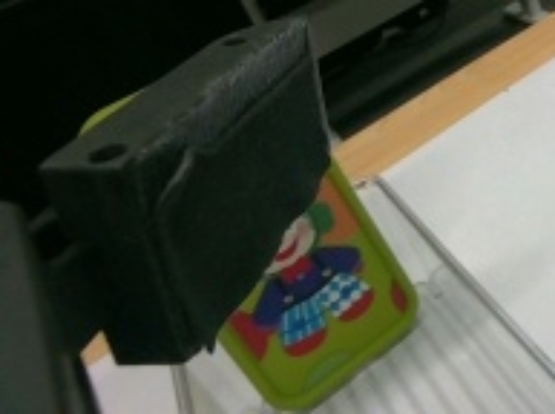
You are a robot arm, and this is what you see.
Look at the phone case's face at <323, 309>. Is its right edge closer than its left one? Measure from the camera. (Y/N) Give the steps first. Normal (right, down, forward): x=0.12, y=0.26, z=-0.96
Result: N
